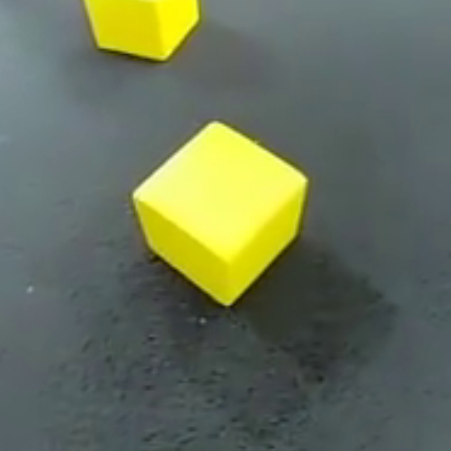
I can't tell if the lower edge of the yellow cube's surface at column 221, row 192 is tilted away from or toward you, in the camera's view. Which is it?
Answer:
Toward.
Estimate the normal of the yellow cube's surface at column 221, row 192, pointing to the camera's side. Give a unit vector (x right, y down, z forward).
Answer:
x=-0.04, y=-0.49, z=-0.87
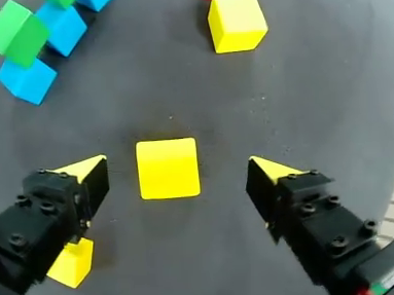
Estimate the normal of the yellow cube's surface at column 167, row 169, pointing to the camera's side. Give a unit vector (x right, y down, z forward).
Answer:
x=0.09, y=-0.02, z=-1.00
